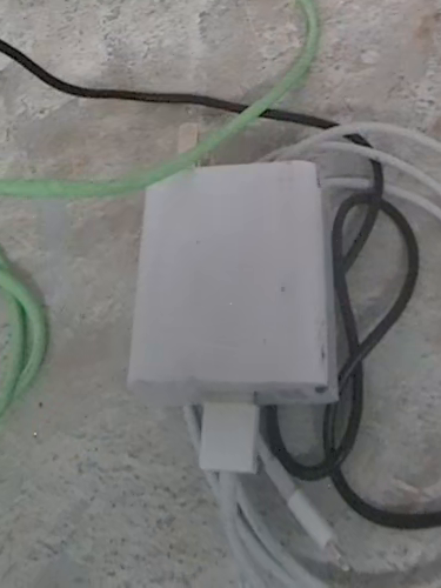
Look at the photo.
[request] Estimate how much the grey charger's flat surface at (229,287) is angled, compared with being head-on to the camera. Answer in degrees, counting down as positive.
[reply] -14
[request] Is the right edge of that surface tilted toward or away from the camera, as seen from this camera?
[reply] Toward the camera
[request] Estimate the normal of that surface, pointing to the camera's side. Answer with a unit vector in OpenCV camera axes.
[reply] [-0.20, -0.23, -0.95]
